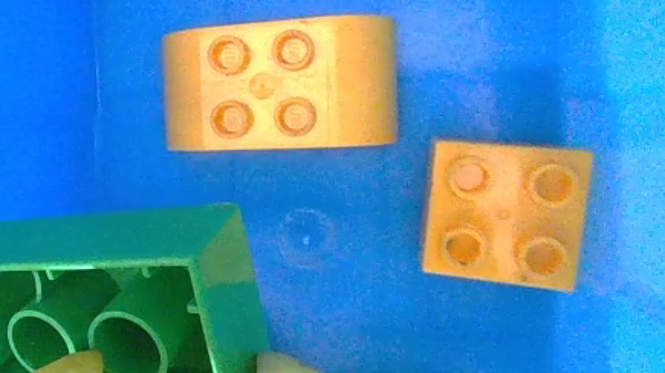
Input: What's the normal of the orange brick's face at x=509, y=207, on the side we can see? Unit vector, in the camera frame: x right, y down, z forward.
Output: [-0.16, 0.15, -0.98]
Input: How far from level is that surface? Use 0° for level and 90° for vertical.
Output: 4°
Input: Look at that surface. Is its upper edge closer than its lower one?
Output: yes
